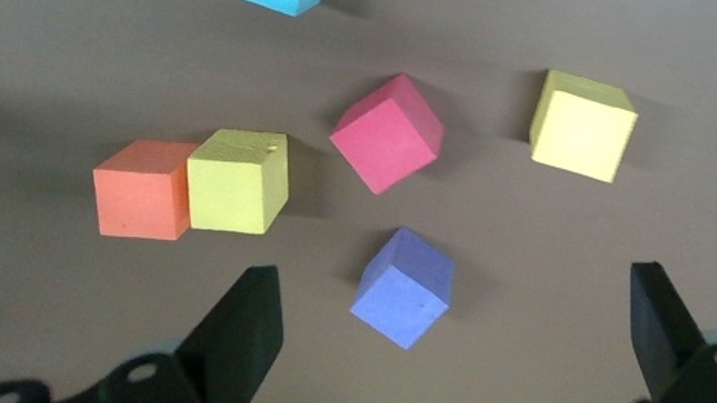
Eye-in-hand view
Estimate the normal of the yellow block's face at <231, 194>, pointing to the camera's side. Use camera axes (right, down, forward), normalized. (-0.21, 0.49, -0.85)
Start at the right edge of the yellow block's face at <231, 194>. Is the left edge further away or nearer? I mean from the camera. further away
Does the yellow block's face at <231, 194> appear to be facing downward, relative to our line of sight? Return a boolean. true
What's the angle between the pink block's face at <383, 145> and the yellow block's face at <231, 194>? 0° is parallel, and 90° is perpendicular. 2 degrees
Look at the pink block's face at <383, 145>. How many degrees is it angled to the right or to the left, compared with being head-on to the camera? left by 13 degrees
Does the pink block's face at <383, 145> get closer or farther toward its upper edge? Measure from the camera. closer
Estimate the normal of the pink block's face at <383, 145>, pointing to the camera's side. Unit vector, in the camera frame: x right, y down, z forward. (-0.23, 0.47, -0.85)
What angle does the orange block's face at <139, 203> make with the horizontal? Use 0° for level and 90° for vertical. 1 degree
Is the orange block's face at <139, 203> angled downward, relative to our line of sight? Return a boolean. true
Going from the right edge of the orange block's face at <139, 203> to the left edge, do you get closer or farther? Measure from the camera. farther
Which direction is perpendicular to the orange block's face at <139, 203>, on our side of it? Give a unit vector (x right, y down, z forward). (-0.23, 0.47, -0.85)
